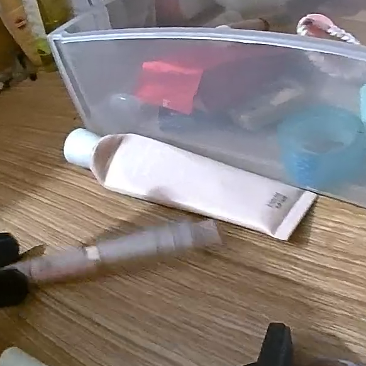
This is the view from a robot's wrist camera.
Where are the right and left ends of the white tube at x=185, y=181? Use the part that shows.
x=307, y=222 and x=65, y=142
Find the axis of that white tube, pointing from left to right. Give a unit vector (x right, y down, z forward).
x=0.79, y=0.27, z=-0.55
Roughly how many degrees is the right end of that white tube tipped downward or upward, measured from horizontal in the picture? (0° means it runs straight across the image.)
18 deg down
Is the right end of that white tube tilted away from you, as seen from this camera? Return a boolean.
false
